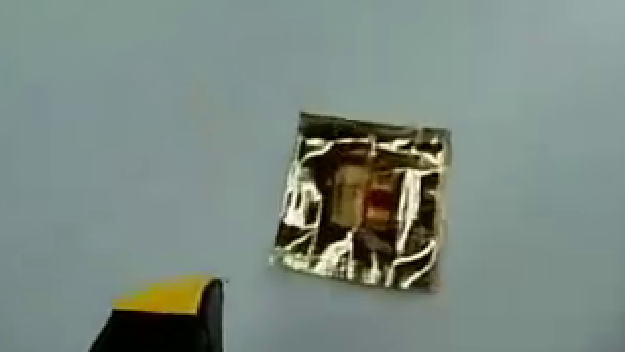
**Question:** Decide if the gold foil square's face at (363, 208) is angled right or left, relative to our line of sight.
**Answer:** left

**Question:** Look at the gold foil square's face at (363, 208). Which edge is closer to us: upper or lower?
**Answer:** the lower edge

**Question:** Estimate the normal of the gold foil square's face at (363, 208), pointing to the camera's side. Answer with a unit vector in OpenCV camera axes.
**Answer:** [-0.26, -0.32, -0.91]

